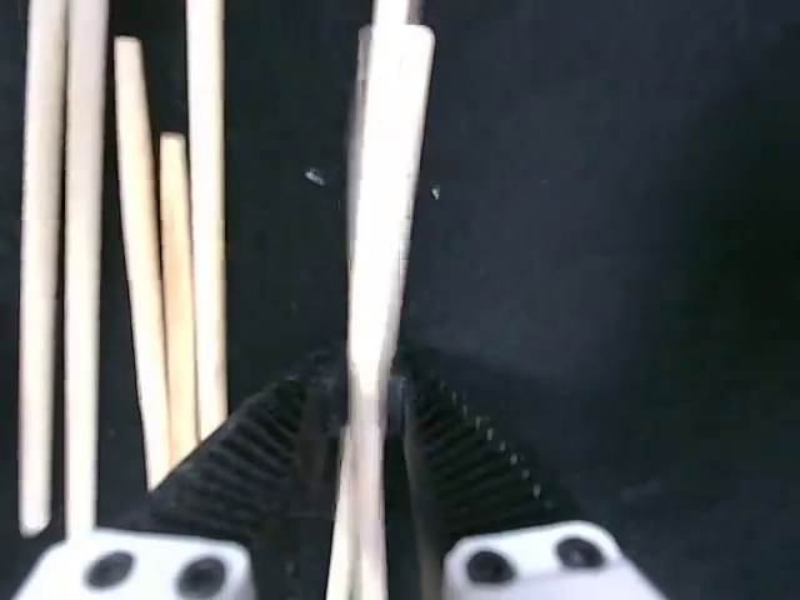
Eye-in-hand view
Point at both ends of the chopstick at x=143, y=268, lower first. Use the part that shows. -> x=159, y=486 and x=125, y=38
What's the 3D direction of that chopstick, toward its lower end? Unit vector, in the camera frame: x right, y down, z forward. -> (-0.07, 0.94, 0.33)
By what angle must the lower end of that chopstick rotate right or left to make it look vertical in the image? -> turn it 4 deg left
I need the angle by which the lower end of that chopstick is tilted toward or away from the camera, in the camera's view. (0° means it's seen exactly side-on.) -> 18 deg away from the camera
